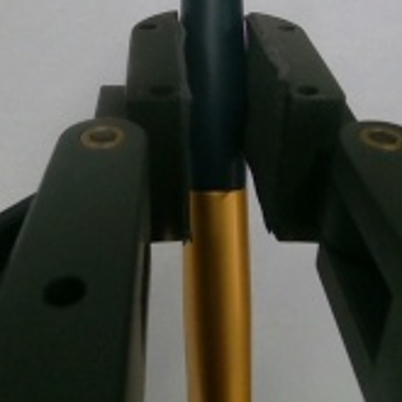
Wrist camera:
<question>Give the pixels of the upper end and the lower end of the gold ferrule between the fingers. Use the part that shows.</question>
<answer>column 218, row 191 and column 219, row 401</answer>
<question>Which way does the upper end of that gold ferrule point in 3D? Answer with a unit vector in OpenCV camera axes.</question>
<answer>(-0.01, -0.98, -0.19)</answer>
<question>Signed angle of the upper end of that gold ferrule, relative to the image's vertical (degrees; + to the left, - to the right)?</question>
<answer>0</answer>
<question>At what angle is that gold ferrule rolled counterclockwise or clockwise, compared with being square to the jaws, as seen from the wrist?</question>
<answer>1 deg counterclockwise</answer>
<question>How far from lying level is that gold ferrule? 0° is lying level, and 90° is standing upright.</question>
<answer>13 deg</answer>
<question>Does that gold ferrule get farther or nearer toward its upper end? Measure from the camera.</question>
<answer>nearer</answer>
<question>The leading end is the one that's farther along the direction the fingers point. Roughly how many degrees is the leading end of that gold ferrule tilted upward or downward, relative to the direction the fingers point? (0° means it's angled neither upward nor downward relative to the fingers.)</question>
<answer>73 deg upward</answer>
